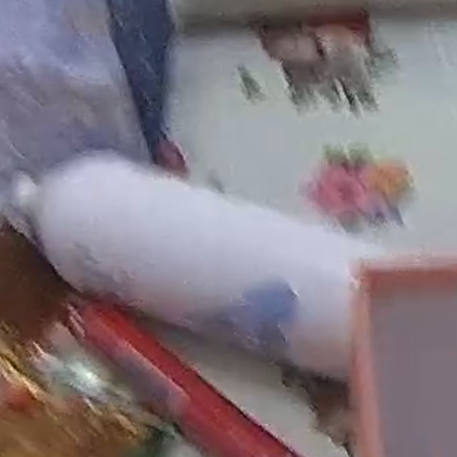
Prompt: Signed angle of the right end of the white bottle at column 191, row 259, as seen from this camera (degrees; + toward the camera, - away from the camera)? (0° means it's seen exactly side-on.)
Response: 23

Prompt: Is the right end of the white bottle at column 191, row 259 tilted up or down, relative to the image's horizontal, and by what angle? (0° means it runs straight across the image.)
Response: down by 20 deg

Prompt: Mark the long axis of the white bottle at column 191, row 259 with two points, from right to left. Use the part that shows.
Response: column 365, row 321 and column 22, row 194

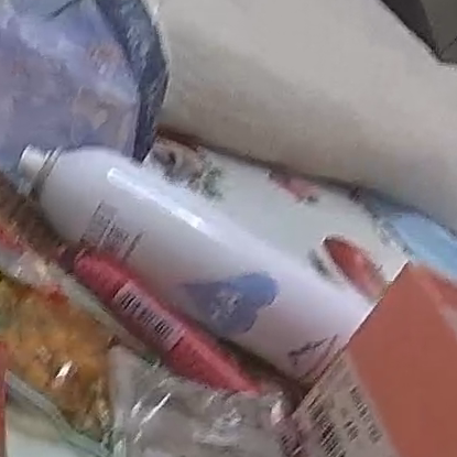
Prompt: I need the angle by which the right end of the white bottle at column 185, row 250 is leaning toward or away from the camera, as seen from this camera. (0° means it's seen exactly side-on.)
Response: away by 4 deg

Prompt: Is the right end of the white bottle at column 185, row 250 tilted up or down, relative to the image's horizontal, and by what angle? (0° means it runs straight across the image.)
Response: down by 33 deg

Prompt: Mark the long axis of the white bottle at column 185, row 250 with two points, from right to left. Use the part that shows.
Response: column 341, row 354 and column 24, row 152

